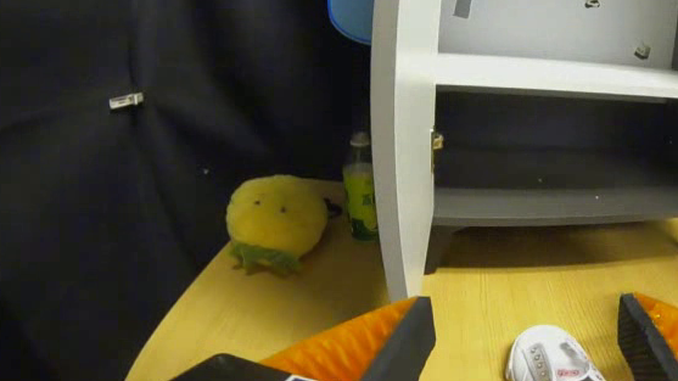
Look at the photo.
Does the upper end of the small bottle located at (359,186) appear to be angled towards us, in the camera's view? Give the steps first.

Ends: upper (357,132); lower (364,240)
Axis, lower to upper (right, down, forward): (-0.06, -0.92, -0.38)
Result: Yes

